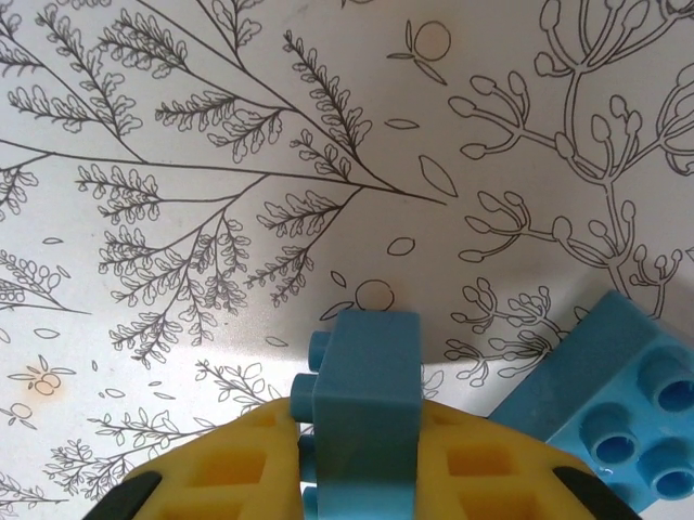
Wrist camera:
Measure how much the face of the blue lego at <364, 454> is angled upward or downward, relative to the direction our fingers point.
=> 4 degrees up
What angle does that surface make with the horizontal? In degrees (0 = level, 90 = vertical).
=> 3 degrees
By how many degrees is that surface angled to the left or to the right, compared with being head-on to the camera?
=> 8 degrees left
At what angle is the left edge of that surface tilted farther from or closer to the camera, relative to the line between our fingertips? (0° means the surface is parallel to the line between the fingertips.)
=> 7 degrees farther
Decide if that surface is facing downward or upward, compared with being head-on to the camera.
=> down
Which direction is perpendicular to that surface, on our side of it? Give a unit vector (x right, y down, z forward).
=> (-0.13, 0.36, -0.92)
